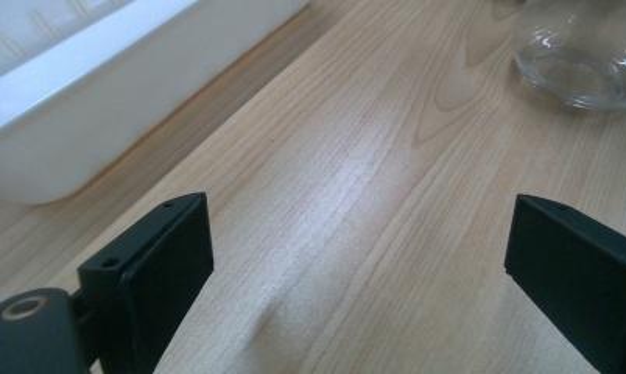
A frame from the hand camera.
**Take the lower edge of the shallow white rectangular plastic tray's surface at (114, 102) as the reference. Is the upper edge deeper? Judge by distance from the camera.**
no

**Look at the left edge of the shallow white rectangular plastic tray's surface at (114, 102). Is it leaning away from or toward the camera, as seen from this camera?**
toward

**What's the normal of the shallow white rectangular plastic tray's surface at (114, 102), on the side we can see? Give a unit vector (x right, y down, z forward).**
[0.82, 0.53, -0.23]

